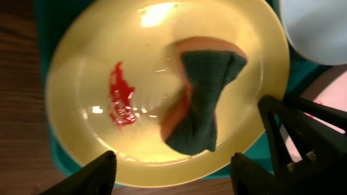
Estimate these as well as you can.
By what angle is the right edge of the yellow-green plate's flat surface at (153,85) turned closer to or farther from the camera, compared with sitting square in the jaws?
15° farther from the camera.
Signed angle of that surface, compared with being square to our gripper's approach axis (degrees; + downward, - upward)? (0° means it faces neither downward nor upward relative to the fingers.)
5
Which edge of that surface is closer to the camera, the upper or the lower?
The upper edge.
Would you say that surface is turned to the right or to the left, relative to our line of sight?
To the right.
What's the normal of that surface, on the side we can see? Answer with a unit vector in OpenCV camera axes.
x=0.25, y=0.50, z=-0.83
